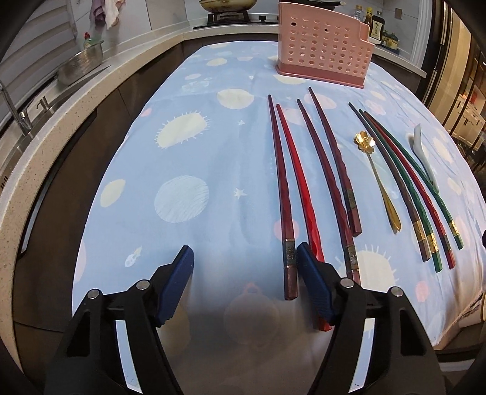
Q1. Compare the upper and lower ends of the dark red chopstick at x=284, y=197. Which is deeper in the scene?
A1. upper

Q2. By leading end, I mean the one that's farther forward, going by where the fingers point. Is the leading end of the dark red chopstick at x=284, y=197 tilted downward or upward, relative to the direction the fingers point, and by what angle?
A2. 42 degrees up

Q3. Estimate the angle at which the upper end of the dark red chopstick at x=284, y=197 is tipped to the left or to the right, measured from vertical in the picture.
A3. 6 degrees left

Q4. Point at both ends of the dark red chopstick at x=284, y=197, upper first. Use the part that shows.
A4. x=269, y=94 and x=290, y=300

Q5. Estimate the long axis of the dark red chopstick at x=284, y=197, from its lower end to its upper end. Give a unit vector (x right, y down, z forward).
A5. [0.03, -0.84, 0.53]

